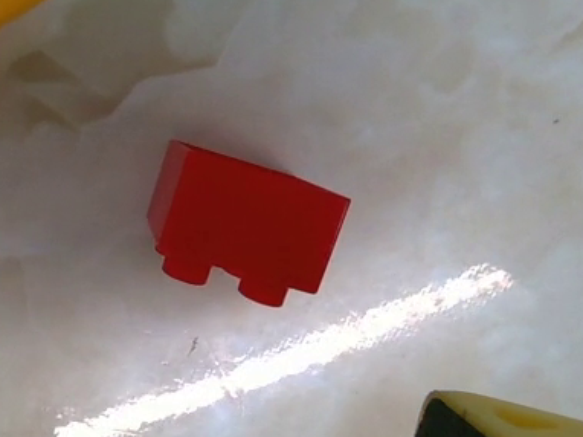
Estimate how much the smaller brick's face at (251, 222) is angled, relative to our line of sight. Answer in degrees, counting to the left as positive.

-13

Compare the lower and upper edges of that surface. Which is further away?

lower

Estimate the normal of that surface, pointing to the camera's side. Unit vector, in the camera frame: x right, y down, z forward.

(0.27, 0.20, -0.94)

